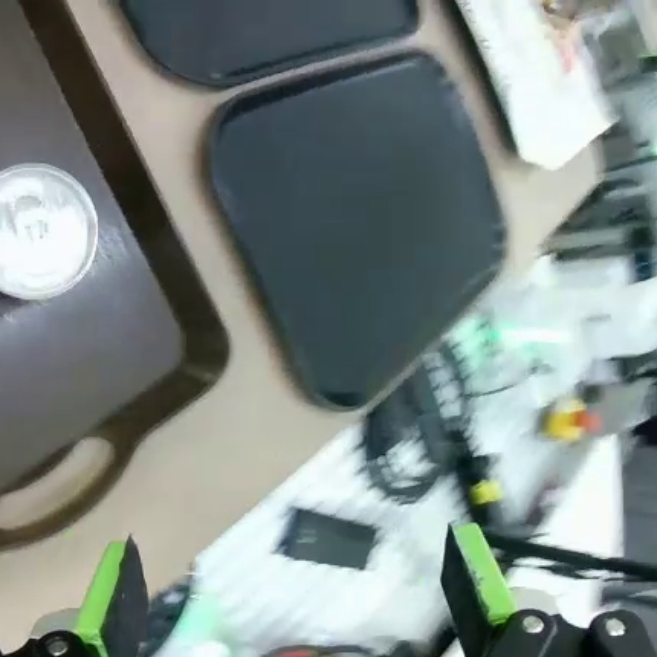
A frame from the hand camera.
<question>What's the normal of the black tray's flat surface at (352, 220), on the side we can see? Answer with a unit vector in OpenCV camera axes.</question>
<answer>(0.67, 0.00, -0.75)</answer>
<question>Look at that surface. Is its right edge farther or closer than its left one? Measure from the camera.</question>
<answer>farther</answer>
